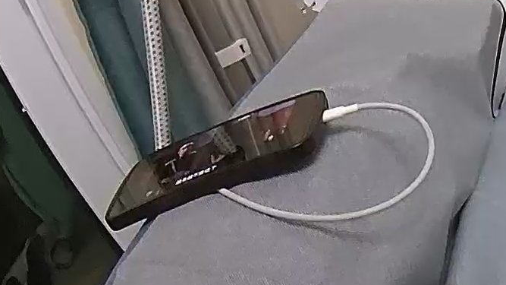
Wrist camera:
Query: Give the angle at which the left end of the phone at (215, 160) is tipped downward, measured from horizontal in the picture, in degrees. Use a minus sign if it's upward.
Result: 23
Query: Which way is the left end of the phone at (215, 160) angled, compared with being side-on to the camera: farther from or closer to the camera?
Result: farther
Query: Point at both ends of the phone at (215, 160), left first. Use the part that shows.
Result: (103, 213) and (331, 116)
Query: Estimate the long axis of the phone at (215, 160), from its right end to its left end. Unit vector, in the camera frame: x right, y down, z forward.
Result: x=-0.91, y=0.30, z=0.30
